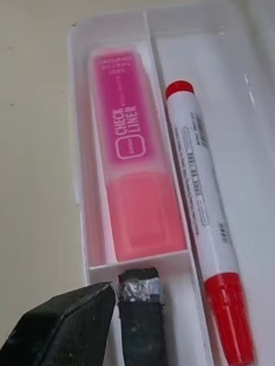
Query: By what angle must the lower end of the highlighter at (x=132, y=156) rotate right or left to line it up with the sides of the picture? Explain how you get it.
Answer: Ends: lower (x=150, y=256); upper (x=113, y=49)
Result: Turn it left by 10 degrees
